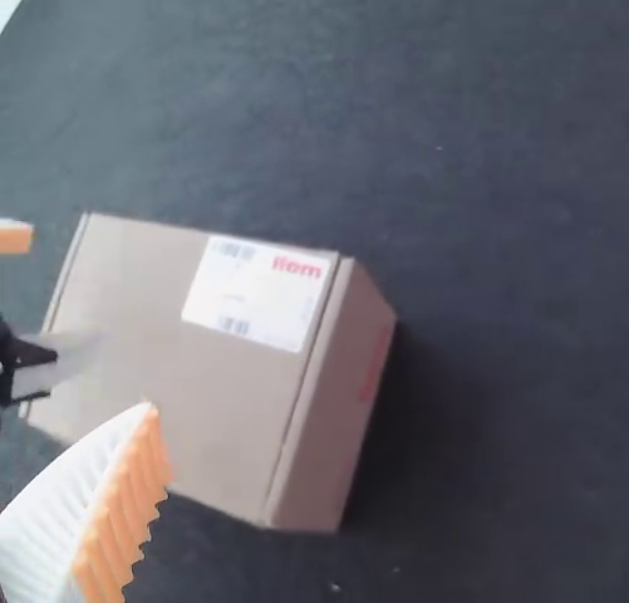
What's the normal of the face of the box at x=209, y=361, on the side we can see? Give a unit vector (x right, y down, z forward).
[-0.34, -0.33, -0.88]
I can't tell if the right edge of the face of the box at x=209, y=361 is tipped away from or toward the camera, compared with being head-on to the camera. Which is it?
toward the camera
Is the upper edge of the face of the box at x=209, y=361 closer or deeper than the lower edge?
deeper
